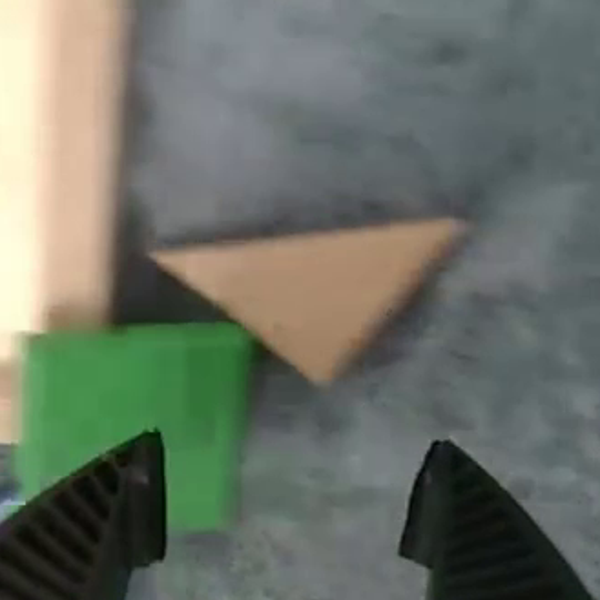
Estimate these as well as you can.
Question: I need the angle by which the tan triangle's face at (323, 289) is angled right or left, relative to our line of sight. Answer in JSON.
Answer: {"direction": "right", "degrees": 7}

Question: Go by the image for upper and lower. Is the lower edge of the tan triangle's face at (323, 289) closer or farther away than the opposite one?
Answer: Farther away.

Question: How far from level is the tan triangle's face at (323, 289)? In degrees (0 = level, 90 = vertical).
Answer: 1 degree.

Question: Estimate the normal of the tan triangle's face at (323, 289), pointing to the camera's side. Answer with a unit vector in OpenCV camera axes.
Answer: [0.09, 0.34, -0.94]

